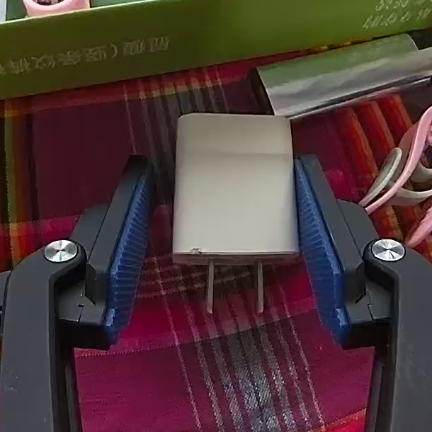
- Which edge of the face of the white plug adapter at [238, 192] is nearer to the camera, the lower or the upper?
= Lower.
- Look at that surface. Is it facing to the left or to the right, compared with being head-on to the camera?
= Right.
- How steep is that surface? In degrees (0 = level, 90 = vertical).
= 4°.
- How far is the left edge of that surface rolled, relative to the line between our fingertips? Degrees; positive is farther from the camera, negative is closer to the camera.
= -5
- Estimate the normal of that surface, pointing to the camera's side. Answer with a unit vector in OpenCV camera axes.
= x=0.10, y=-0.19, z=-0.98
